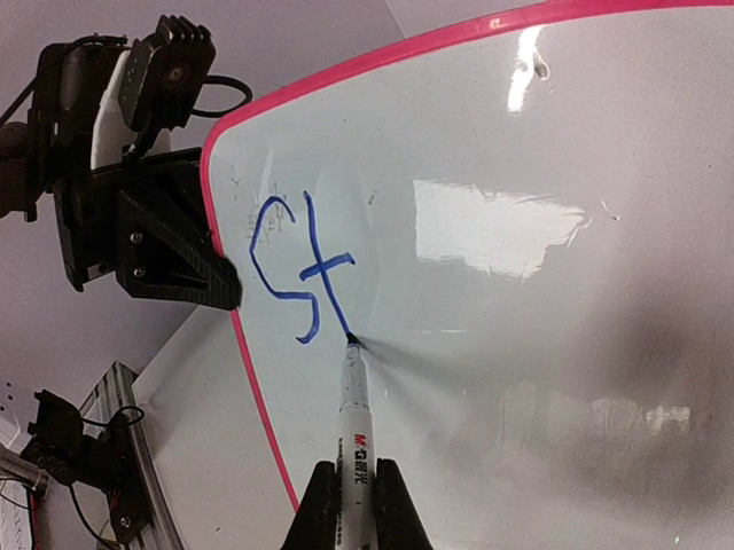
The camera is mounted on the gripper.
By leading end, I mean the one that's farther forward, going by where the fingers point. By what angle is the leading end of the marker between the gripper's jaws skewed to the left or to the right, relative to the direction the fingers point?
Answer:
1° to the left
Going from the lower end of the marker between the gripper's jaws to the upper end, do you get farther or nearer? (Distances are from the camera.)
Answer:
farther
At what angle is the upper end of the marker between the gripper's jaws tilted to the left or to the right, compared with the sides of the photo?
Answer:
1° to the left
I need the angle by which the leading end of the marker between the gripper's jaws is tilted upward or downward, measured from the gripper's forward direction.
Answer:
1° upward
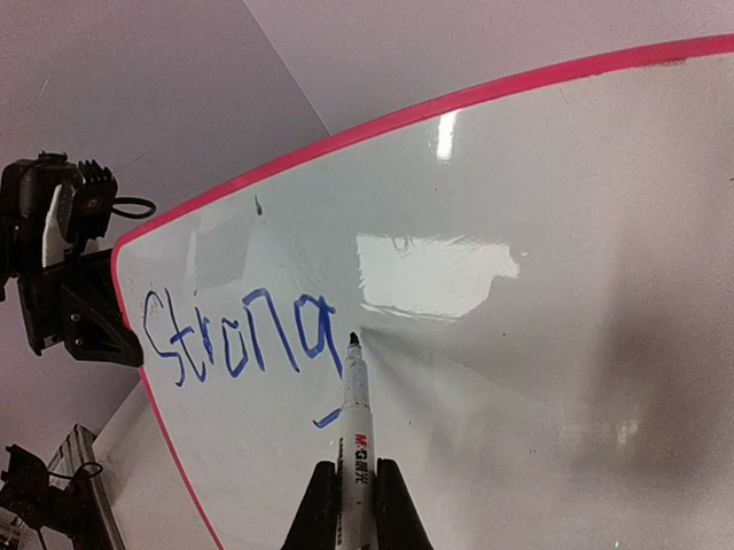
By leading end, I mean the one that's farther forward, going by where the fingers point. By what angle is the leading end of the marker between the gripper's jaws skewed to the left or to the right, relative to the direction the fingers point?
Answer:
0°
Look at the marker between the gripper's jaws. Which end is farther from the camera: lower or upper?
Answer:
the upper end
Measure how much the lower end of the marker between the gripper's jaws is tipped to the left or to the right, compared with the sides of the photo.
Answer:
0°
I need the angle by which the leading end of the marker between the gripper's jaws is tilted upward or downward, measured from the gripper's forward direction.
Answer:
7° downward
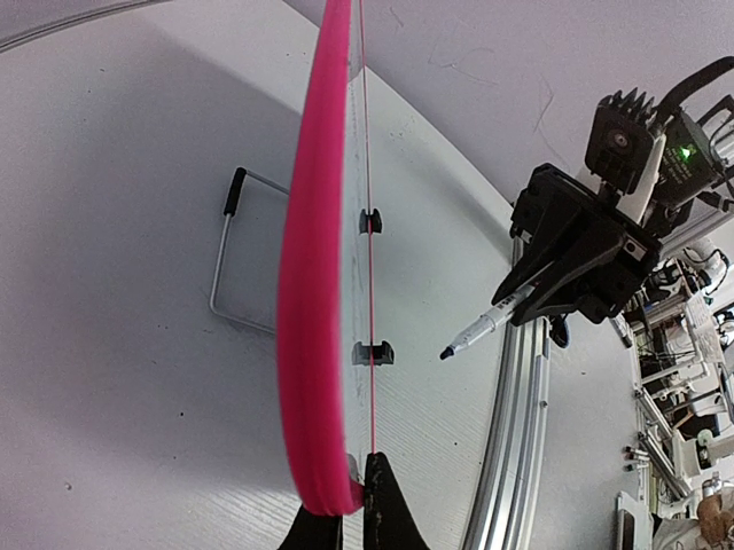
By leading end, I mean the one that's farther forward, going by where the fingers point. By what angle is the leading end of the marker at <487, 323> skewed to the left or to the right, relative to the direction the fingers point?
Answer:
53° to the right
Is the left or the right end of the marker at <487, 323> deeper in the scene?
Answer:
the right end
